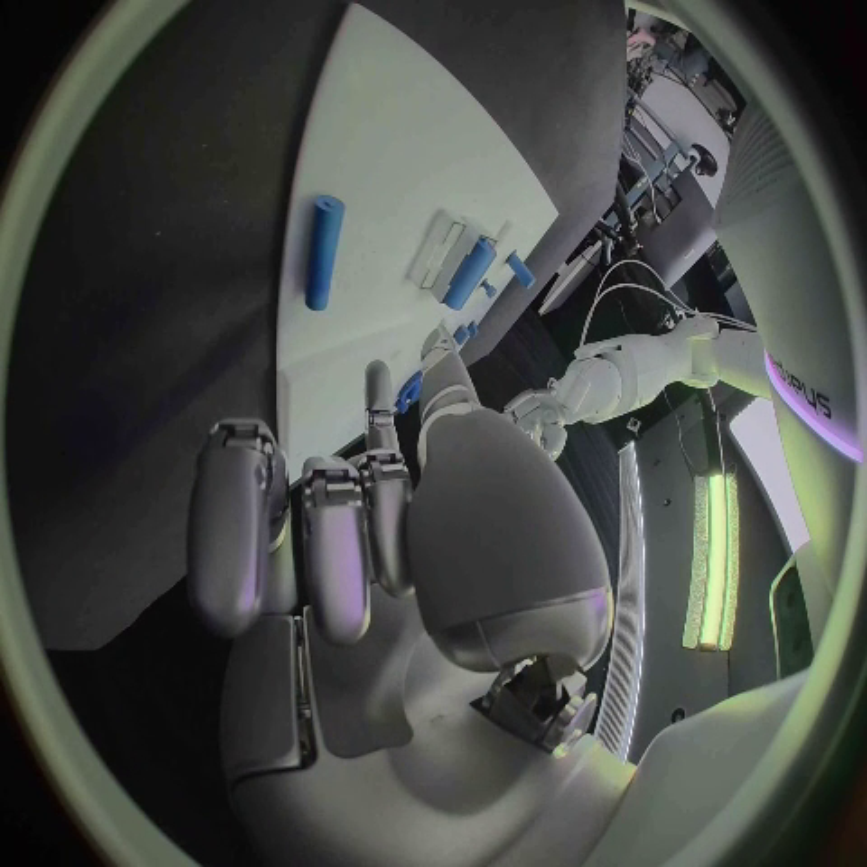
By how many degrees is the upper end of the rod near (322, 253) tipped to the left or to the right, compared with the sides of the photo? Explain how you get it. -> Ends: upper (331, 196); lower (315, 310)
Result: 8 deg to the right
